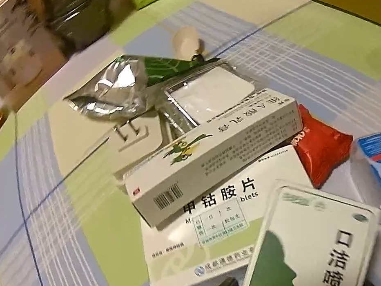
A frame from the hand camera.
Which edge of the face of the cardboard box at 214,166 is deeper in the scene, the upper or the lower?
Lower

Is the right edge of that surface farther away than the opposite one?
Yes

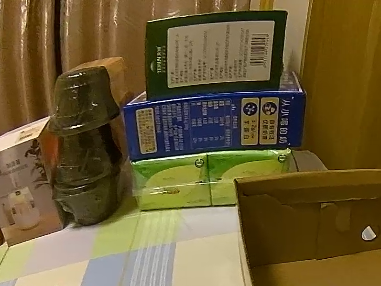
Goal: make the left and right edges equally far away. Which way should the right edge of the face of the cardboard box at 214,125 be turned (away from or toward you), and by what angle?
Turn it 7 deg away from me

